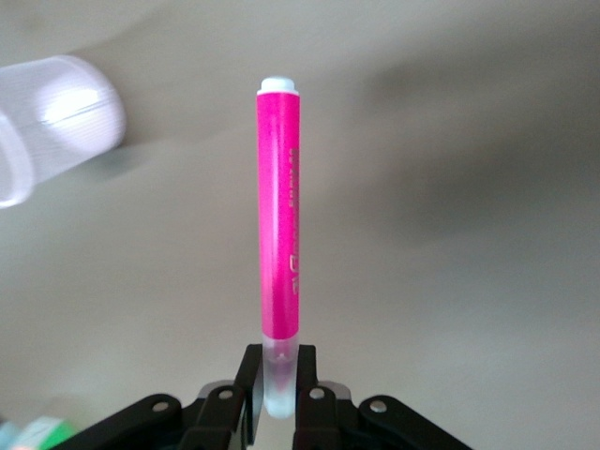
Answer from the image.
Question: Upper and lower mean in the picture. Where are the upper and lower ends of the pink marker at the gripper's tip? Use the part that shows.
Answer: 277,78 and 282,417

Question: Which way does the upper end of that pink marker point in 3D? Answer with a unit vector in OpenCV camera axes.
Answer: (0.00, -0.97, -0.23)

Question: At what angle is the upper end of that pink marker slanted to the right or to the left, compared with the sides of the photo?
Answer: to the left by 1°

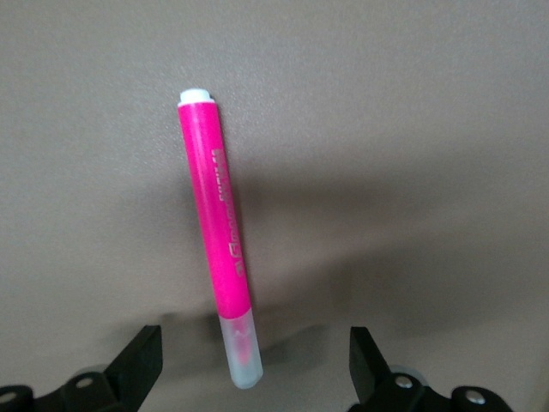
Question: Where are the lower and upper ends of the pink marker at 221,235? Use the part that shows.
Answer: 247,388 and 196,88

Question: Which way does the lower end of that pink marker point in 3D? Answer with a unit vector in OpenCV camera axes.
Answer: (0.13, 0.97, 0.21)

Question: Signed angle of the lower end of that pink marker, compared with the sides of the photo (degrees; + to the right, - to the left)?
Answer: 10

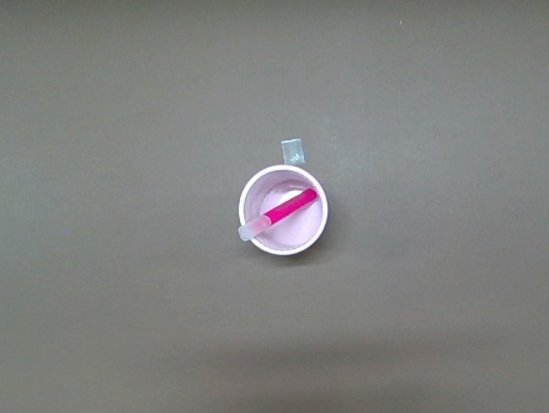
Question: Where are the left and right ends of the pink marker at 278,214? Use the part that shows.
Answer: 240,236 and 316,191

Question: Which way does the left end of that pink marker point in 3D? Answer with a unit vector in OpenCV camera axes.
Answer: (-0.65, 0.37, -0.66)

